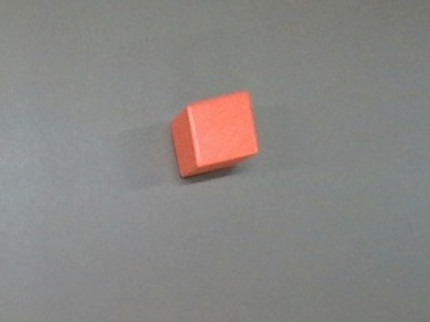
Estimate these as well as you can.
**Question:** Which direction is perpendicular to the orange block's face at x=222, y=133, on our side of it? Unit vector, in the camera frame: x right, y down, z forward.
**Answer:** x=0.30, y=-0.14, z=-0.94

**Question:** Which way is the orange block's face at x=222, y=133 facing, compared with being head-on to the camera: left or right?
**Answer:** right

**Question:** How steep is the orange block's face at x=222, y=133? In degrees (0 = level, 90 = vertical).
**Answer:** 3°

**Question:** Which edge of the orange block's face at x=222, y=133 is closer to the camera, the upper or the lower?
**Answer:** lower

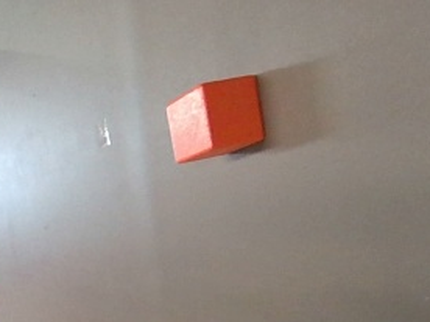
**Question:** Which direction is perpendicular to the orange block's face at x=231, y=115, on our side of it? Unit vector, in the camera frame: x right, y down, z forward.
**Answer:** x=0.55, y=-0.11, z=-0.83

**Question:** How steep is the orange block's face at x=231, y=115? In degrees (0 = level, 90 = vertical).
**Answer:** 88°

